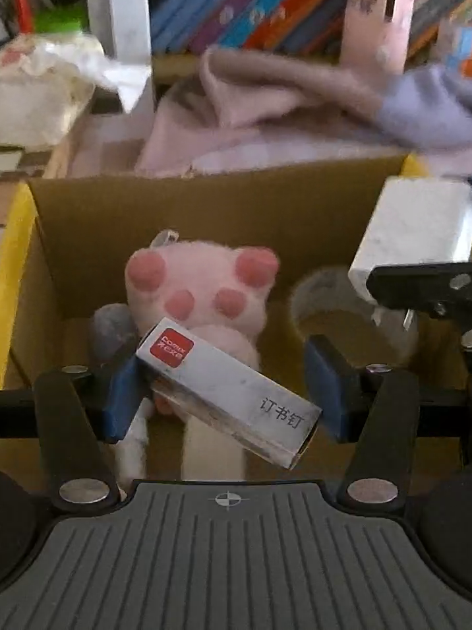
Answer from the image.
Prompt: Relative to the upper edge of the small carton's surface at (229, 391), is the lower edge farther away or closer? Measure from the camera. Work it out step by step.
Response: Normal (right, down, forward): x=0.04, y=-0.43, z=-0.90
Result: closer

